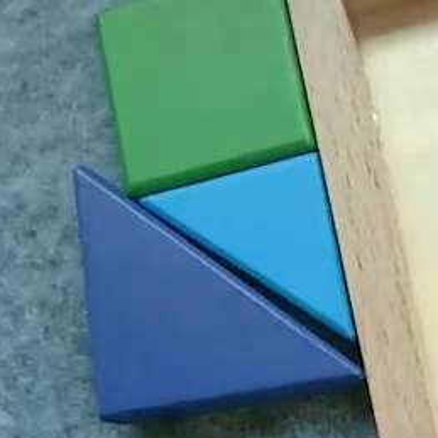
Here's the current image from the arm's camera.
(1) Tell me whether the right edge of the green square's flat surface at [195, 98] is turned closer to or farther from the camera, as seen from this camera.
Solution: Closer to the camera.
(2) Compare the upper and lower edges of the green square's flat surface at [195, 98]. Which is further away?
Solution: The upper edge.
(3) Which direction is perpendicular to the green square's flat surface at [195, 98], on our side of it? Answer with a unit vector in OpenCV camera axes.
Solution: (-0.40, -0.30, -0.87)
